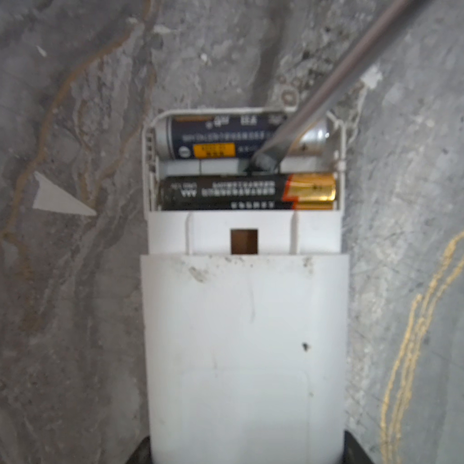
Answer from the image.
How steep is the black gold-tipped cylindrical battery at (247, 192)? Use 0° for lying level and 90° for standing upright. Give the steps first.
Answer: Ends: right (336, 190); left (158, 195)
Axis, left to right (right, down, forward): x=1.00, y=-0.02, z=-0.07
Up: x=-0.06, y=-0.01, z=-1.00
Result: 1°
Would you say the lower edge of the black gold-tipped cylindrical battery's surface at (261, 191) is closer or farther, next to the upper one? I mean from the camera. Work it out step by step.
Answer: Normal (right, down, forward): x=-0.07, y=-0.08, z=-0.99
Result: closer
